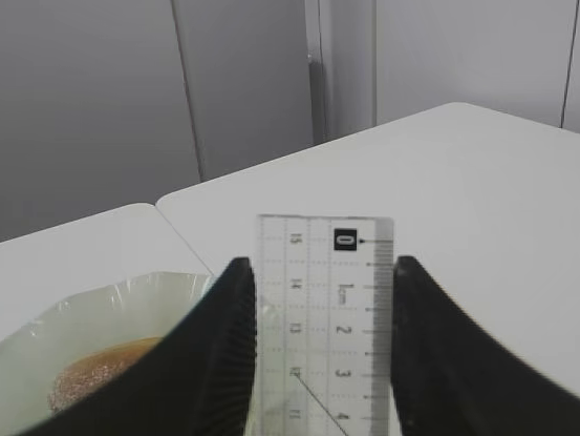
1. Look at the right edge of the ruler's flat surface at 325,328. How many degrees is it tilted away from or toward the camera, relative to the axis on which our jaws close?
Toward by 11 degrees
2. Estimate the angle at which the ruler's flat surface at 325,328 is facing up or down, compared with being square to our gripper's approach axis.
Up by 22 degrees
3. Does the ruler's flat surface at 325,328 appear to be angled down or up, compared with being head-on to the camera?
Down
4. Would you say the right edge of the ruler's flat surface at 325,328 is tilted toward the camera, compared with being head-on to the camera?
Yep
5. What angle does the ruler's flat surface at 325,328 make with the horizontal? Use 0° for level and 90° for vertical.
69 degrees
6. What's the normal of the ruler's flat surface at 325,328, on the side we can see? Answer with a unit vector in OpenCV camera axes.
(-0.22, 0.15, -0.96)
